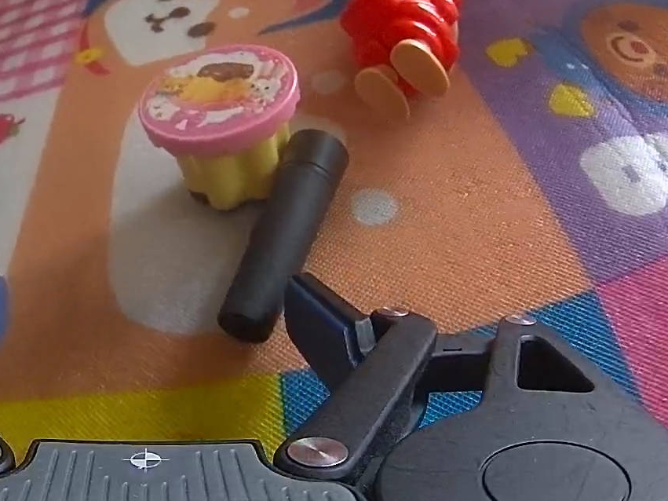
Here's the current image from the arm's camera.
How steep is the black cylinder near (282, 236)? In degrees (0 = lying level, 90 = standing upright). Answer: 7 deg.
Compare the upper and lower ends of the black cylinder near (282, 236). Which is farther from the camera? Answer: The upper end.
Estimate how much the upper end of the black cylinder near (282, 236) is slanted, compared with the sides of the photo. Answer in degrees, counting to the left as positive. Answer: -23
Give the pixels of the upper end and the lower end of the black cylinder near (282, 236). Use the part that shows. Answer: (324, 132) and (237, 338)
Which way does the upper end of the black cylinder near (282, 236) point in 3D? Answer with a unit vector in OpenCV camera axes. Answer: (0.29, -0.82, 0.49)
